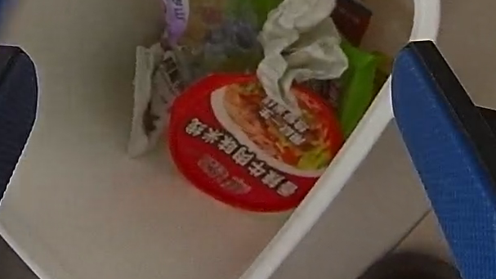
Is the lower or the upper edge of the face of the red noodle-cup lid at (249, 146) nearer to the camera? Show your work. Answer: Normal (right, down, forward): x=-0.10, y=0.57, z=-0.82
Result: The upper edge.
